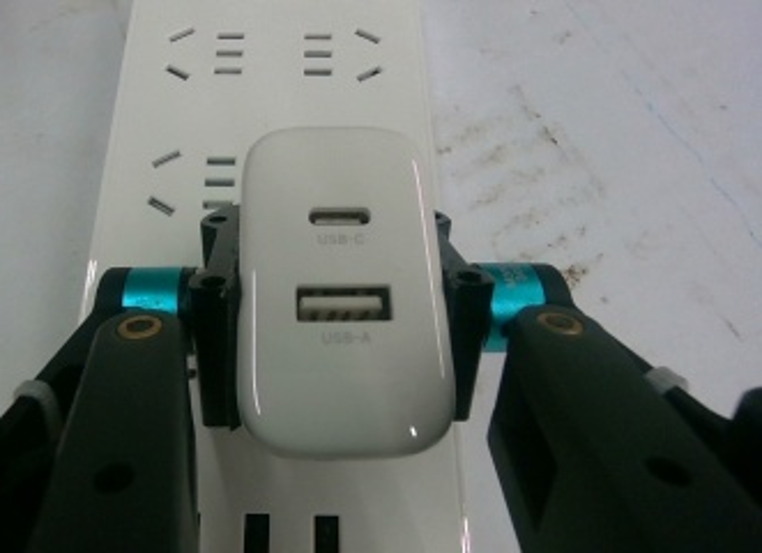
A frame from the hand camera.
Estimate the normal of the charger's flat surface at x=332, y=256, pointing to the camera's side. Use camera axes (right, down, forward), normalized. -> x=0.16, y=-0.41, z=-0.90
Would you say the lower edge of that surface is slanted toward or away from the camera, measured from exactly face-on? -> toward the camera
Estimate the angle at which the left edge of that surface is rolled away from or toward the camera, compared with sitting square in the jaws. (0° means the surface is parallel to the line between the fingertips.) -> 2 degrees away from the camera
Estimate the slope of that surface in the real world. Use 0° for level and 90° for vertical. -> 4 degrees
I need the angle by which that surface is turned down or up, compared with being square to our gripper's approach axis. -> 42 degrees up
